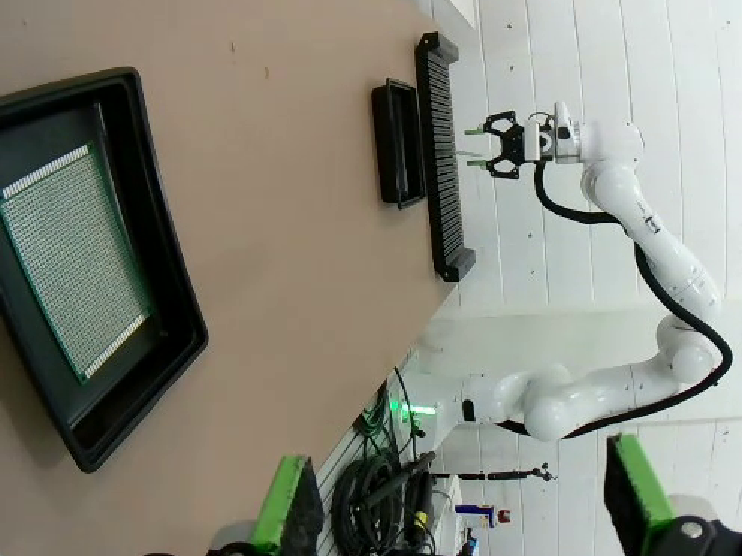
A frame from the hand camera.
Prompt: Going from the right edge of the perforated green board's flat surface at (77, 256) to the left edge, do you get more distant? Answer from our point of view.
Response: No.

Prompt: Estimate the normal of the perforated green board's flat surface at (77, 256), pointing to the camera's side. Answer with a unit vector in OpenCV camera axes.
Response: [0.93, -0.04, -0.37]

